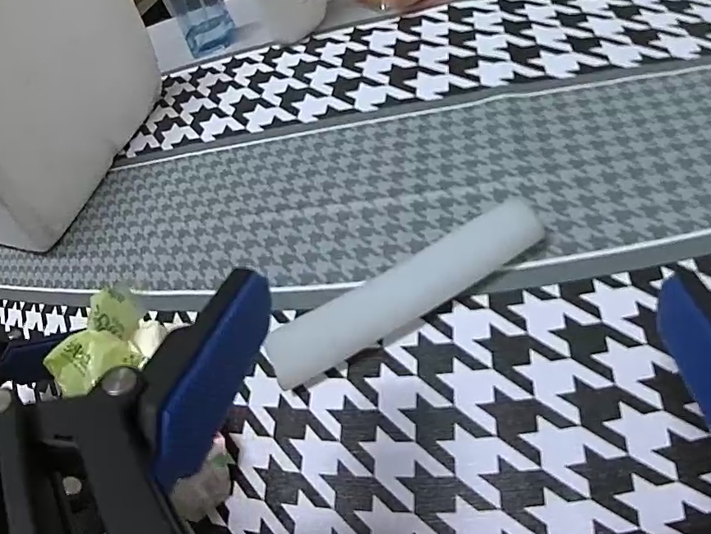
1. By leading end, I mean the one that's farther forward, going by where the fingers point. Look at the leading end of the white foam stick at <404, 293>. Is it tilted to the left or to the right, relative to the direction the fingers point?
Right
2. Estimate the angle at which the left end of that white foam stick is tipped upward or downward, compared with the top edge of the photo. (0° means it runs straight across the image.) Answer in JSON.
{"direction": "down", "degrees": 31}
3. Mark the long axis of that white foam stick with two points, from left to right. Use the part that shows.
<270, 369> and <535, 211>
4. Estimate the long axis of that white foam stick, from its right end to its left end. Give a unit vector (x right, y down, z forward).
x=-0.86, y=0.51, z=0.03
